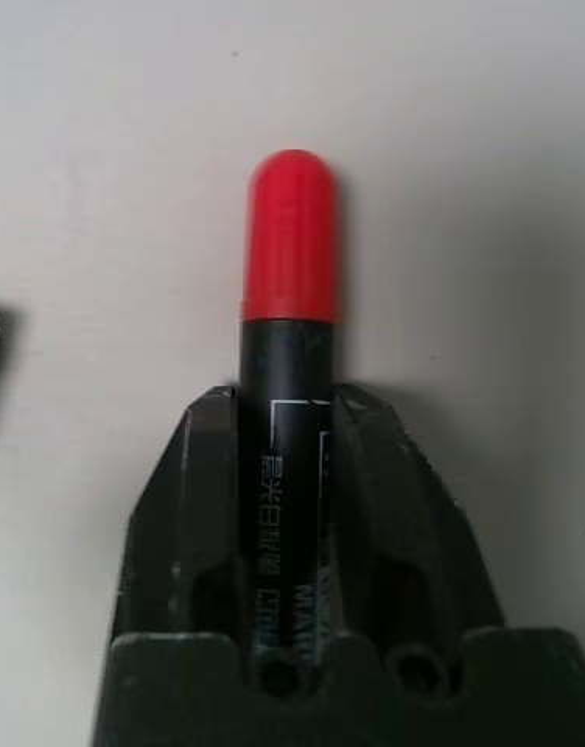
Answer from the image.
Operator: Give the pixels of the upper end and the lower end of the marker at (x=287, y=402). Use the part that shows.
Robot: (x=290, y=151) and (x=285, y=662)
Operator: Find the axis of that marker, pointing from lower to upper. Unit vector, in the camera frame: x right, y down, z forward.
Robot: [0.01, -1.00, 0.09]
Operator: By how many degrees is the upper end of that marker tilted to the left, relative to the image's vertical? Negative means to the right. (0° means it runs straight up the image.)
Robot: -1
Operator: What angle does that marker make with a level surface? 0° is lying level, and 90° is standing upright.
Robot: 4 degrees
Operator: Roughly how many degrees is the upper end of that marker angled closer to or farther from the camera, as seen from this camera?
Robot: Farther by 3 degrees
